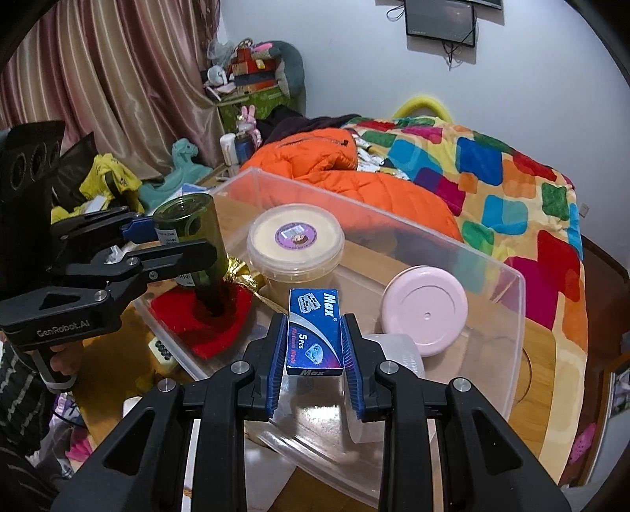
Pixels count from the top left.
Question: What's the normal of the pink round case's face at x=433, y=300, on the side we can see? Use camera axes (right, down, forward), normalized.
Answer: (-0.24, -0.05, -0.97)

